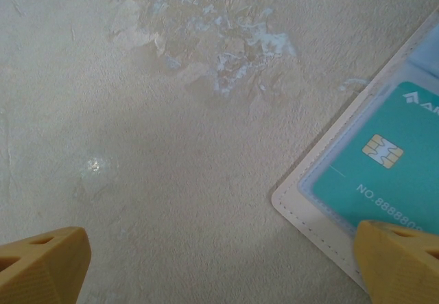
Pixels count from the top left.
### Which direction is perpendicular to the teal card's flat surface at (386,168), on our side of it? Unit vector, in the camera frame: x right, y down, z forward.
(-0.39, -0.19, -0.90)

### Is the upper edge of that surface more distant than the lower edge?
yes

